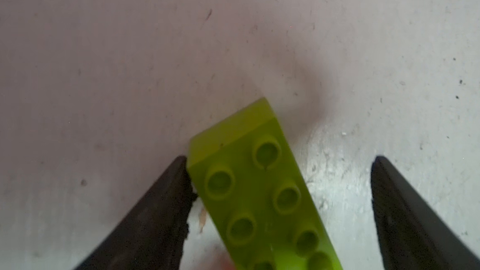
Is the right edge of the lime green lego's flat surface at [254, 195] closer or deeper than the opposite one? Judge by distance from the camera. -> deeper
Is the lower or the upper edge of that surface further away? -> lower
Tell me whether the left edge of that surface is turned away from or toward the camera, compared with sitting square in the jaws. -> toward
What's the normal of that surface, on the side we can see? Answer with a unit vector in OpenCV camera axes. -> (0.11, 0.38, -0.92)
